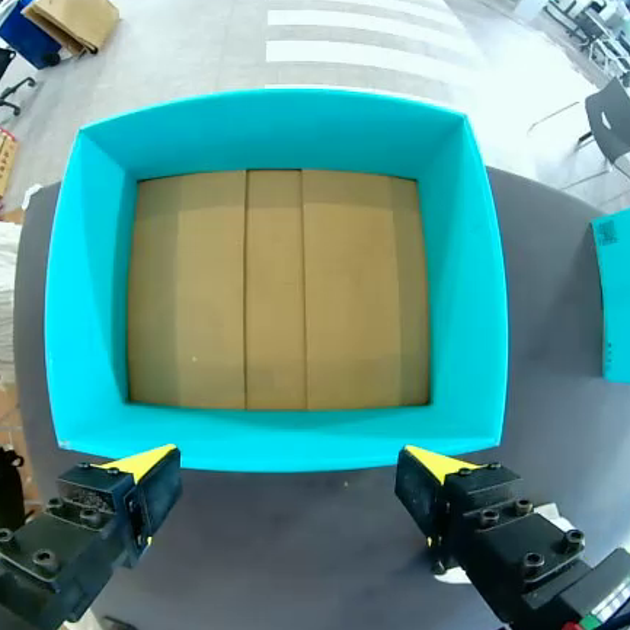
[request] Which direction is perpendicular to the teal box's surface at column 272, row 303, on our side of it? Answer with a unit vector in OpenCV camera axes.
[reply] (0.09, -0.05, -0.99)
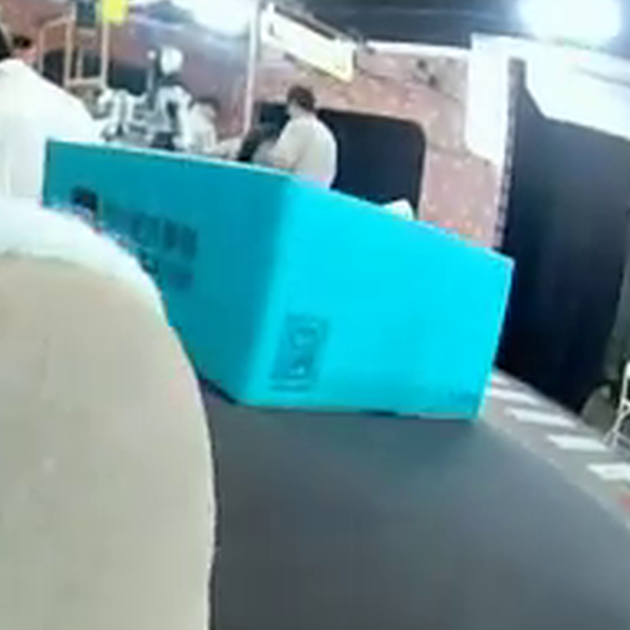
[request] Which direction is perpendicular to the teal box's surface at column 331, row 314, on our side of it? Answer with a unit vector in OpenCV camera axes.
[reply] (0.66, 0.30, -0.69)
